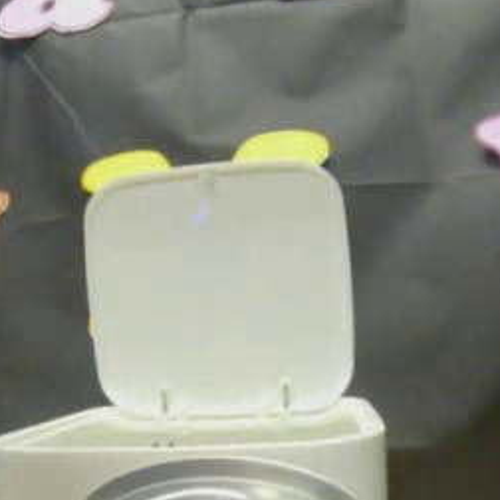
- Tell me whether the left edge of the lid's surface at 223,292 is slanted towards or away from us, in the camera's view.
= away
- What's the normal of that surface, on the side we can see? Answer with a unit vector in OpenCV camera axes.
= x=-0.16, y=-0.12, z=-0.98
